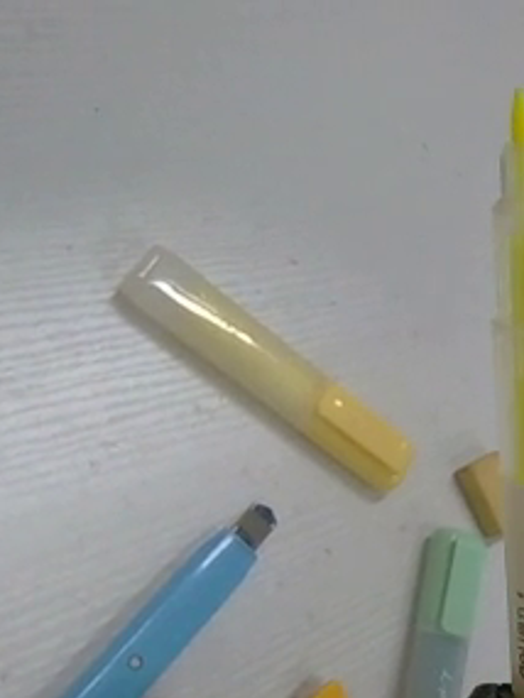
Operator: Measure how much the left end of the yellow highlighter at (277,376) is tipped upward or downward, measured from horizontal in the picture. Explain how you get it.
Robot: Ends: left (134,266); right (404,475)
Result: upward by 38 degrees
